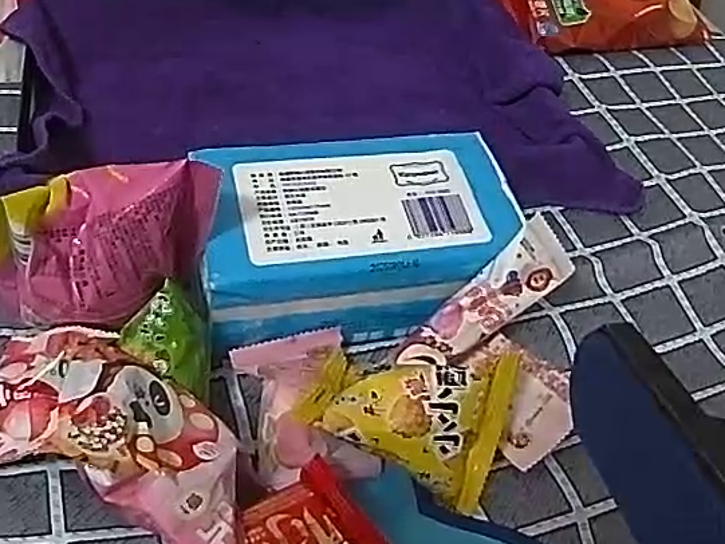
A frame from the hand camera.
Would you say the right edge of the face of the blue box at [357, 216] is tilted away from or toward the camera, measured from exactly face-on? away from the camera
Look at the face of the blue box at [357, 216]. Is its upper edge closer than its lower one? no
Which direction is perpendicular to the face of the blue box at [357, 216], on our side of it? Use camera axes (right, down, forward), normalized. [0.15, -0.62, -0.77]
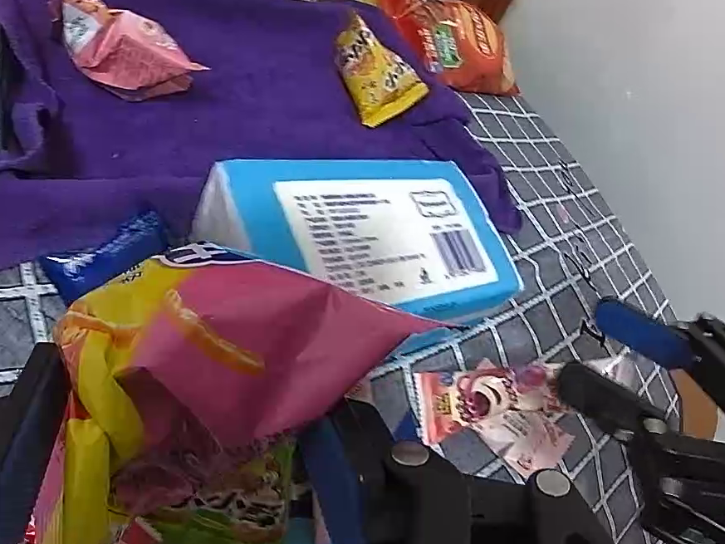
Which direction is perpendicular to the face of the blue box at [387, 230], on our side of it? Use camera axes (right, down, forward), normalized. [0.52, -0.48, -0.71]
